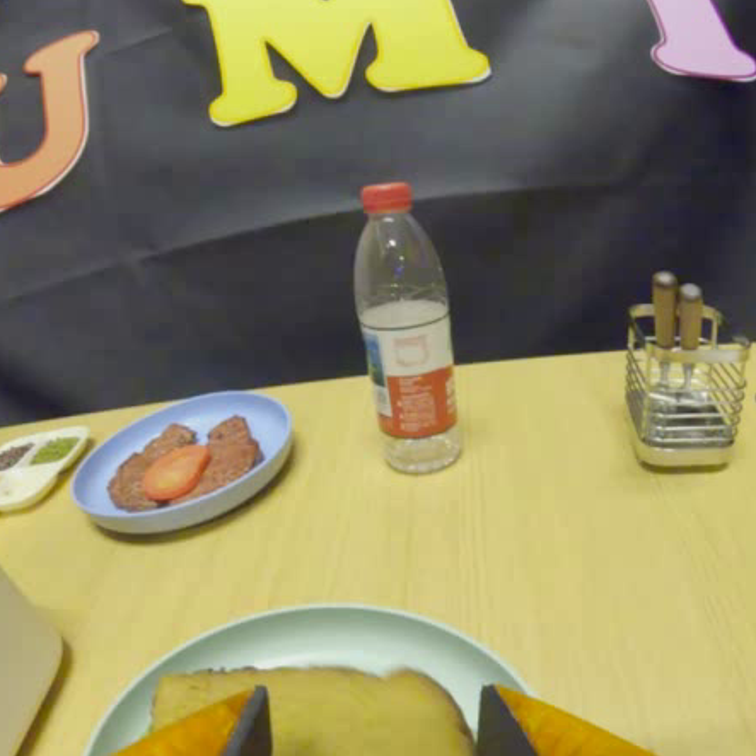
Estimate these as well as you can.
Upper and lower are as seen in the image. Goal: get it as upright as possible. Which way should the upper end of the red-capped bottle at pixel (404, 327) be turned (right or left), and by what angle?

Turn it left by 3°.

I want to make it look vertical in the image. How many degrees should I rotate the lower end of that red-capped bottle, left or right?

Turn it left by 9°.

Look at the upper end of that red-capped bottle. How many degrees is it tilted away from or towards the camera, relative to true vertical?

Away by 7°.

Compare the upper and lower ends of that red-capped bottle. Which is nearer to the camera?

Upper.

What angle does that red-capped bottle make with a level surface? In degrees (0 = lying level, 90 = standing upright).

82°.

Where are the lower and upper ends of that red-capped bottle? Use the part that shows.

(425, 473) and (380, 184)

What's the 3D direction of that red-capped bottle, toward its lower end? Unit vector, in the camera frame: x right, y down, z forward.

x=0.14, y=0.95, z=0.28

